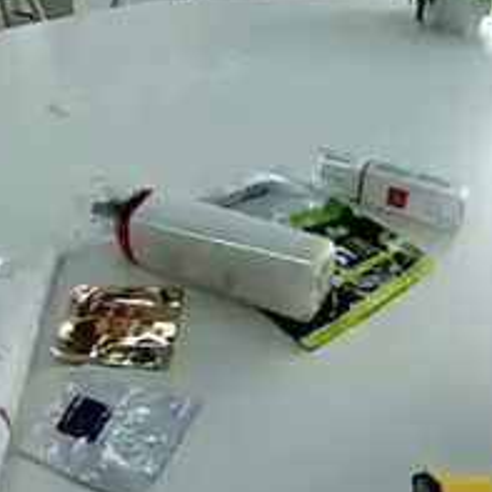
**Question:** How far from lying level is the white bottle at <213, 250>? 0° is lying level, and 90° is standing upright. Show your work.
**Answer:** Ends: right <329, 289>; left <96, 211>
Axis, left to right (right, down, forward): x=0.91, y=0.29, z=-0.30
Up: x=0.05, y=-0.81, z=-0.58
Result: 1°

